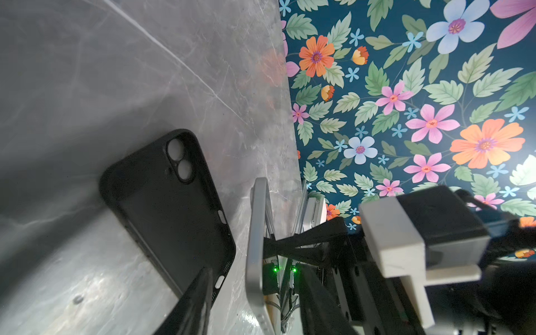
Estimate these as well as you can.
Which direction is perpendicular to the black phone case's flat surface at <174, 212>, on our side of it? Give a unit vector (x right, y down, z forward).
[0.93, 0.00, -0.36]

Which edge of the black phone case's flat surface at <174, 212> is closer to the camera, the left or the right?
left

